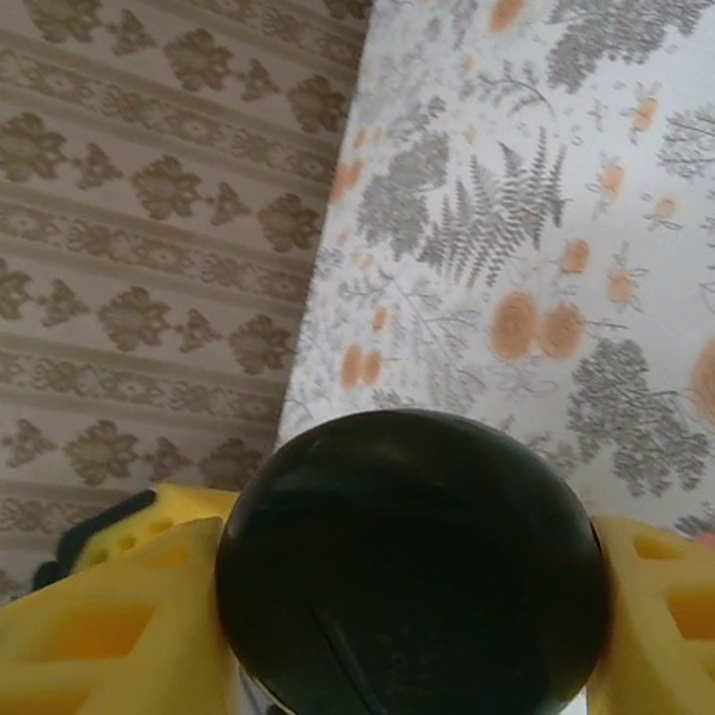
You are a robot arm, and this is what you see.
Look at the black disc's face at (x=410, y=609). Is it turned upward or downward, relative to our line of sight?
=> Down.
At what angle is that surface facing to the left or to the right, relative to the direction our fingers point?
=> Left by 7°.
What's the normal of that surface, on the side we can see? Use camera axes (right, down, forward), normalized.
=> (-0.18, 0.25, -0.95)
